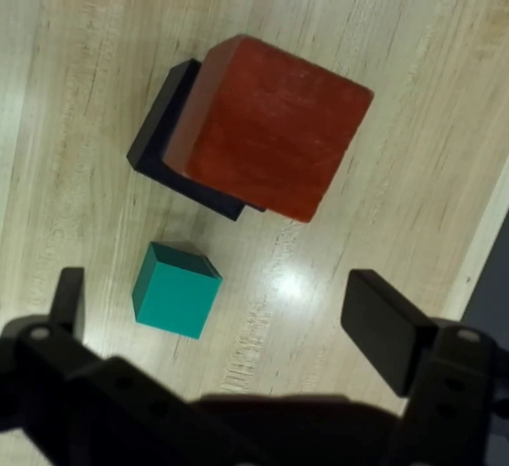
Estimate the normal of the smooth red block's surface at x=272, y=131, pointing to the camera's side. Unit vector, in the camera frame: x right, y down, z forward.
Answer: (0.30, 0.28, -0.91)
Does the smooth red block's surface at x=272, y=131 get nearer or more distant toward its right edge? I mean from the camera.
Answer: more distant
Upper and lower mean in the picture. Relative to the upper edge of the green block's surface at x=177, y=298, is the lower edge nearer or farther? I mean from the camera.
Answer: farther
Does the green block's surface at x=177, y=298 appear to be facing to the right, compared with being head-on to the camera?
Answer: yes
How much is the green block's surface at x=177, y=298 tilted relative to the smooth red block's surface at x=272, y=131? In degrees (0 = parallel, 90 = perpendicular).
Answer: 4°
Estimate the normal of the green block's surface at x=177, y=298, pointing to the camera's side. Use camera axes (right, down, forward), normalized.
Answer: (0.33, 0.23, -0.91)
